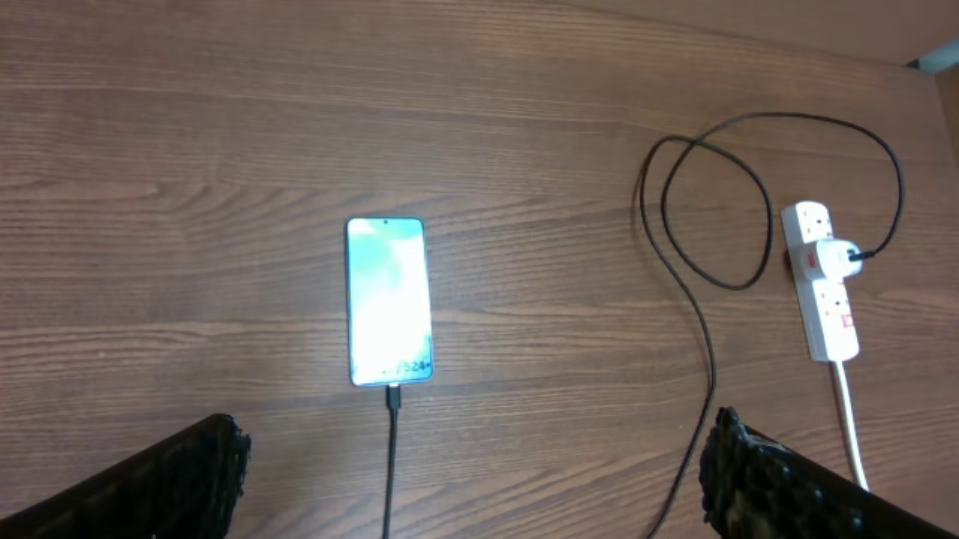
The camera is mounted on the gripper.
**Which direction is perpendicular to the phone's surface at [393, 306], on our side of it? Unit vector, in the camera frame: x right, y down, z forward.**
[0.29, -0.19, -0.94]

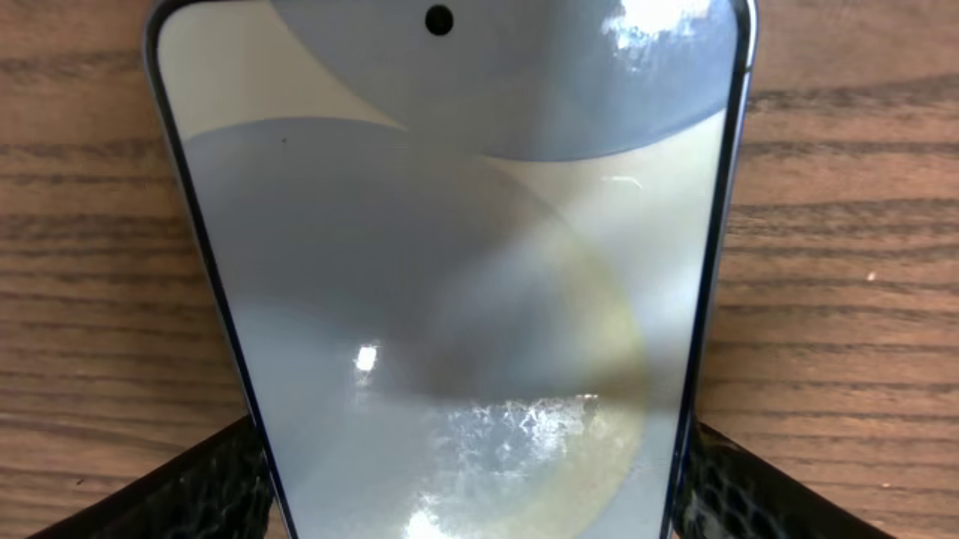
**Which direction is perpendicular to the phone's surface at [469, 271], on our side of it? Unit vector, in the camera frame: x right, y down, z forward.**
[-0.04, 0.41, -0.91]

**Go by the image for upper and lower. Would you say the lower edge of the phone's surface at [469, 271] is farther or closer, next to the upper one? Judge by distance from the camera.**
Farther

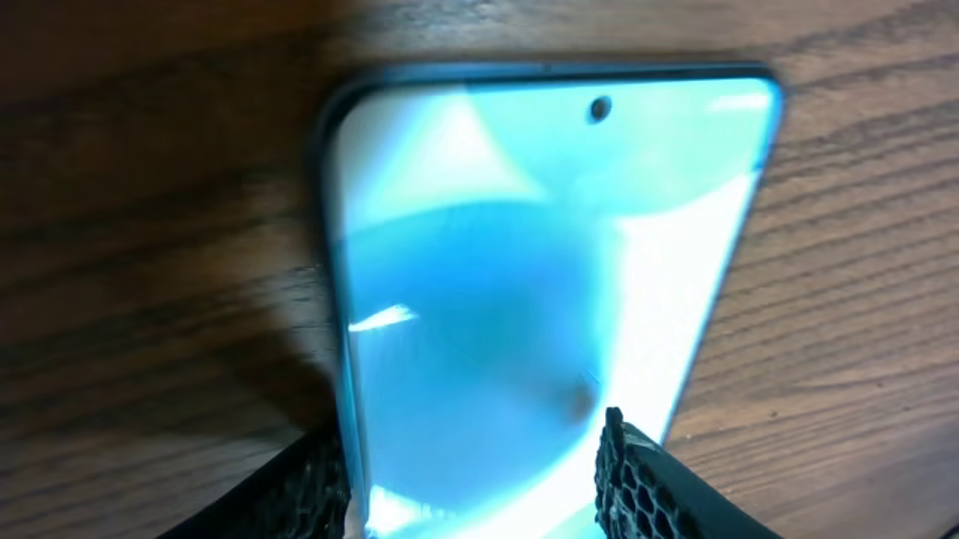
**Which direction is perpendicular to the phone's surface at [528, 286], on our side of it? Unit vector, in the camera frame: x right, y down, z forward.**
[0.33, 0.49, -0.81]

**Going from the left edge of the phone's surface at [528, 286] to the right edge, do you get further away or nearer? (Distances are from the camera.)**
Further away

